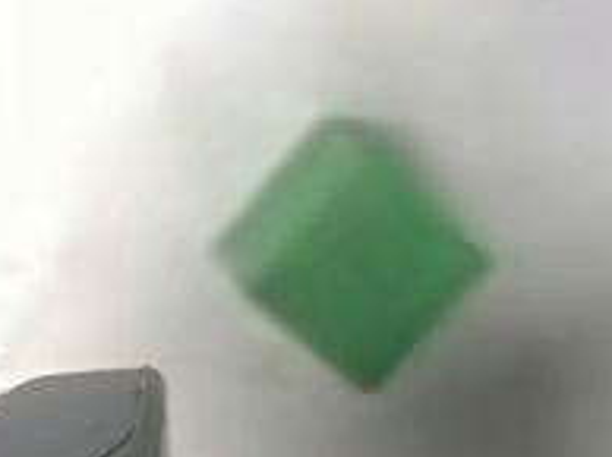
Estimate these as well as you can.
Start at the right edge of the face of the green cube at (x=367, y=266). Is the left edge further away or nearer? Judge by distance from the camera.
nearer
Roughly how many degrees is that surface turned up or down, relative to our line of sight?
12 degrees down
